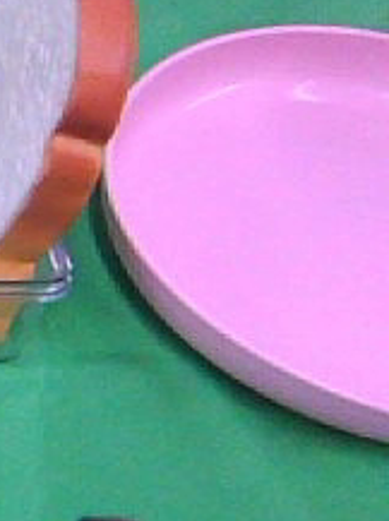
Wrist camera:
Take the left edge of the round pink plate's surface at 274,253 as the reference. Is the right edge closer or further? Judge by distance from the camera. Further
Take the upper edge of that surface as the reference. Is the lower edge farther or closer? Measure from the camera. Closer
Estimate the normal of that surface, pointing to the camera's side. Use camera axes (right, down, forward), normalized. [0.33, -0.65, -0.69]
